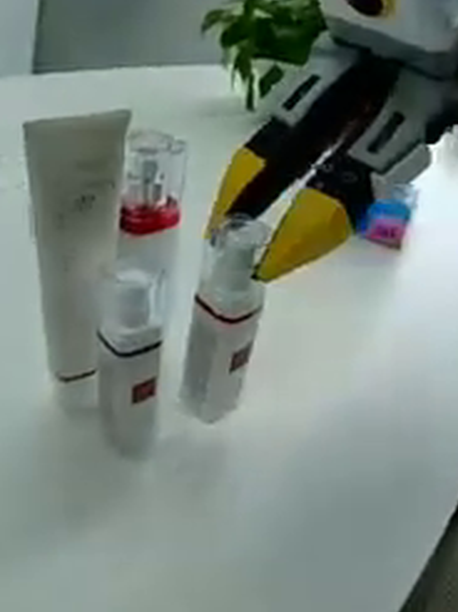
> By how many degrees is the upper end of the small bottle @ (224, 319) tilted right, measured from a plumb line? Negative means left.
-1
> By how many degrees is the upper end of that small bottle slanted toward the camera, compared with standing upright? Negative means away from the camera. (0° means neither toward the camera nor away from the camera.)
0
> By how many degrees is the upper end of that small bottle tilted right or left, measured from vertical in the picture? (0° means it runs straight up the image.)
right by 9°
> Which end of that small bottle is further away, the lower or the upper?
lower
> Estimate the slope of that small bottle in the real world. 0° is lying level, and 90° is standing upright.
89°
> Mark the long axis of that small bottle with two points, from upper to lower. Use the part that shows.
(241, 217) and (207, 421)
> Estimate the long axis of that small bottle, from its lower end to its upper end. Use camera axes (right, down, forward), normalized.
x=0.14, y=-0.82, z=-0.55
